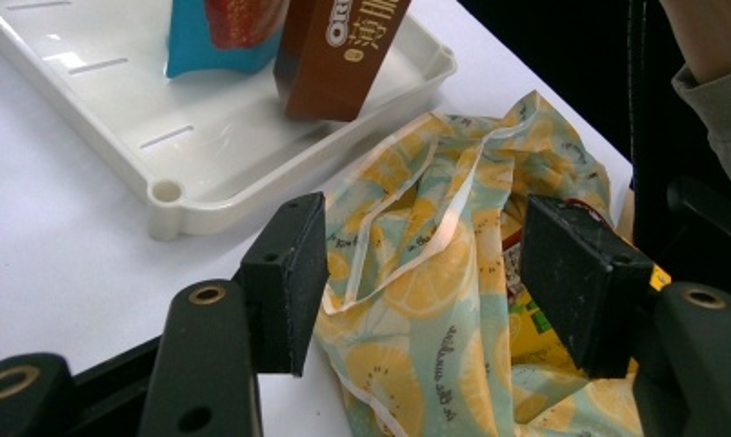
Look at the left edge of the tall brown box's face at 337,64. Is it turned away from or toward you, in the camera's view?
Toward
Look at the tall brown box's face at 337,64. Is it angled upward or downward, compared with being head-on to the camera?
Down
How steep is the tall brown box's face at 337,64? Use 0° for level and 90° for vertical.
86 degrees
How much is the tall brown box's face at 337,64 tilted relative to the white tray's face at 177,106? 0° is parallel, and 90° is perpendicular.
86 degrees
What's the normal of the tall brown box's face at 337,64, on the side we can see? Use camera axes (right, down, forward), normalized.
(0.18, 0.83, -0.53)
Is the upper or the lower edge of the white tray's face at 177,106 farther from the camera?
Upper
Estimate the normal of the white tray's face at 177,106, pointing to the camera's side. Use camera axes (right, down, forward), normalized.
(0.42, -0.50, -0.76)
